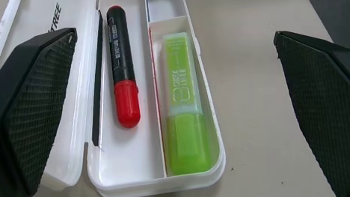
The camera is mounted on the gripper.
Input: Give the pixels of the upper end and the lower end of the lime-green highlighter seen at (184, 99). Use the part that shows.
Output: (176, 33) and (192, 173)
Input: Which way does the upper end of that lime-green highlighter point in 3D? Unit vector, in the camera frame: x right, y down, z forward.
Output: (-0.07, -0.85, 0.53)
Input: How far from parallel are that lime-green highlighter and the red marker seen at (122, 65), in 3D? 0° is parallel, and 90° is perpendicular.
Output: 8 degrees
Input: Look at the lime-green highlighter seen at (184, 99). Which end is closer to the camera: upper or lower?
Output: lower
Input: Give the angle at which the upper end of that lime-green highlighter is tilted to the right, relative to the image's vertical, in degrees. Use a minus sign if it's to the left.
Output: -6
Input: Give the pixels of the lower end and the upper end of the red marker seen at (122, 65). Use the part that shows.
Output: (130, 128) and (115, 5)
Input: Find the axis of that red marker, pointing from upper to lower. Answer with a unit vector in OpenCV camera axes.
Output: (0.21, 0.84, -0.50)
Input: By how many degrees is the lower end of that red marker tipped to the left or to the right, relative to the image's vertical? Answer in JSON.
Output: {"direction": "right", "degrees": 7}
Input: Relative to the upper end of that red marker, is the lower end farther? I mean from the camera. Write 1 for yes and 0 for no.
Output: 0
